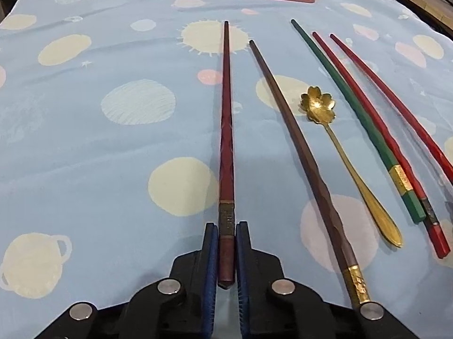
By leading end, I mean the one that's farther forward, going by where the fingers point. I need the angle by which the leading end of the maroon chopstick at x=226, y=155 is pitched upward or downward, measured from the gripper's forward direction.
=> upward by 34°
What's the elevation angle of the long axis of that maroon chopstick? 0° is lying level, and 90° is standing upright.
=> 2°
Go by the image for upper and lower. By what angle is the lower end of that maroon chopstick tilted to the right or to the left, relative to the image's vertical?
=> 0°
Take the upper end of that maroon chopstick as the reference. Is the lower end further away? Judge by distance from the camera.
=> nope
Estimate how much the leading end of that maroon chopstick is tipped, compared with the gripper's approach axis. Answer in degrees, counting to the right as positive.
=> 0
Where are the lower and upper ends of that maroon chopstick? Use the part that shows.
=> x=226, y=289 and x=226, y=21
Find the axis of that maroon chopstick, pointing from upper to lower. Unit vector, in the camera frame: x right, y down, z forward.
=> x=0.00, y=0.79, z=-0.61
